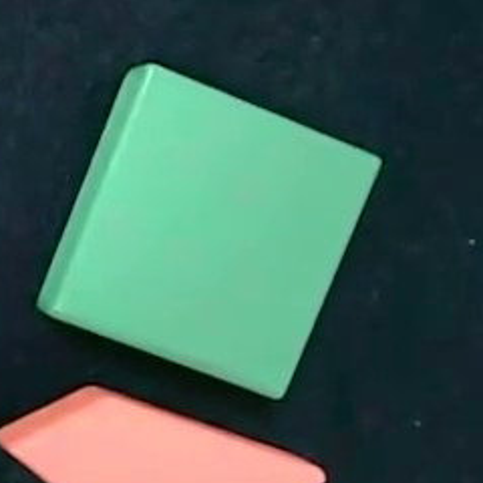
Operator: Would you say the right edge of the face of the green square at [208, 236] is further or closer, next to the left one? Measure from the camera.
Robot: Further
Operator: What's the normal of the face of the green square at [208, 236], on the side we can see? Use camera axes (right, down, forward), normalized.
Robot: x=0.44, y=0.09, z=-0.89
